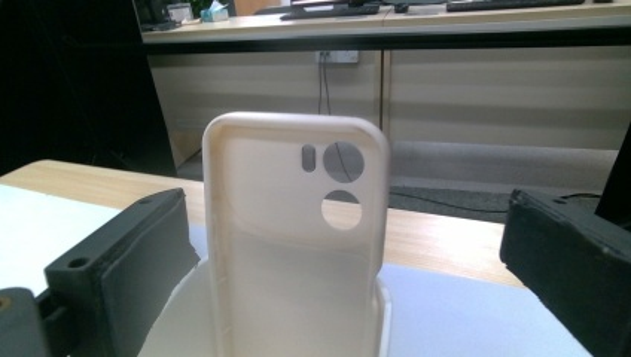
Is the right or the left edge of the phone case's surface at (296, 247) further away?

left

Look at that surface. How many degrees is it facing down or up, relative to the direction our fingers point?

4° up

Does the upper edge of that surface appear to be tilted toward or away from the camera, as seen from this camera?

toward

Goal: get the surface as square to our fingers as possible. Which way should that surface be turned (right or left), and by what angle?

turn it 18° right

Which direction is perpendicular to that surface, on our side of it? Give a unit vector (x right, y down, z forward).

x=-0.30, y=0.23, z=-0.92

